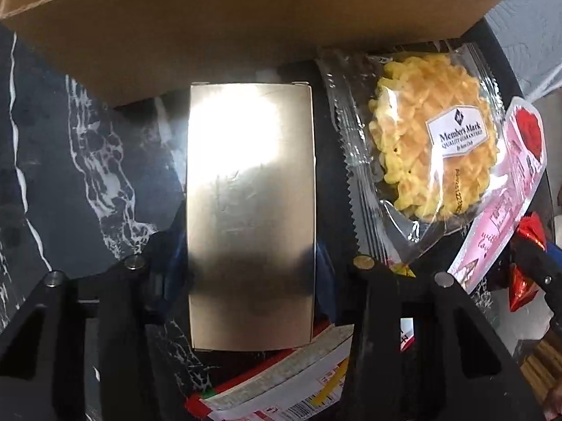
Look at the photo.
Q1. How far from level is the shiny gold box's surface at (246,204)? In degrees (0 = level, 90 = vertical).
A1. 1 degree

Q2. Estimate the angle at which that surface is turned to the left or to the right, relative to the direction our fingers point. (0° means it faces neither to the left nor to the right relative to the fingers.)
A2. 1 degree to the right

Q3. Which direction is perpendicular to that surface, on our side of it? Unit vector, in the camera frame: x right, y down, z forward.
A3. (0.15, 0.09, -0.98)

